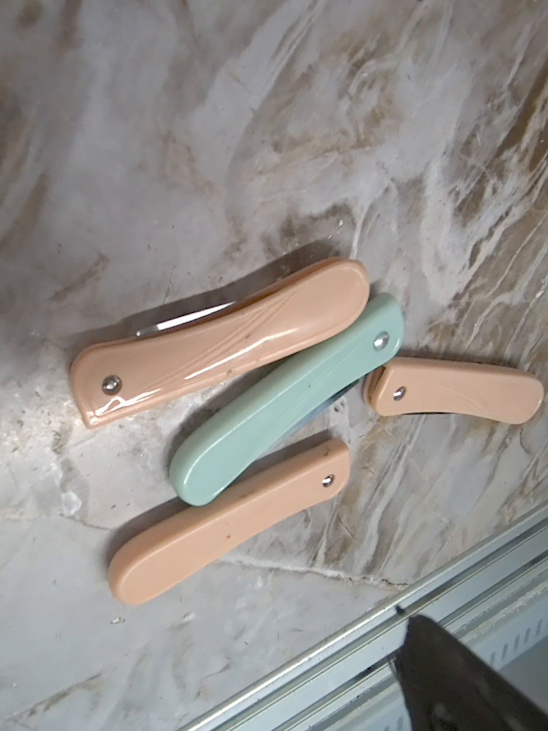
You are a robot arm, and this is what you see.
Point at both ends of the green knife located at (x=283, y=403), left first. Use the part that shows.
(x=174, y=488) and (x=404, y=311)
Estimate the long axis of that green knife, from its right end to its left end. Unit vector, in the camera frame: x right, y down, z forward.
(-0.78, 0.56, -0.28)
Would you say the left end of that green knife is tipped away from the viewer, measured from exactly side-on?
no
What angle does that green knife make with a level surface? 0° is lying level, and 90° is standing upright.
0°
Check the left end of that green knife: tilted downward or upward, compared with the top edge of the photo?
downward
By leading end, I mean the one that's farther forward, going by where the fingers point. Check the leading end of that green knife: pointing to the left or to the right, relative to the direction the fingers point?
to the right
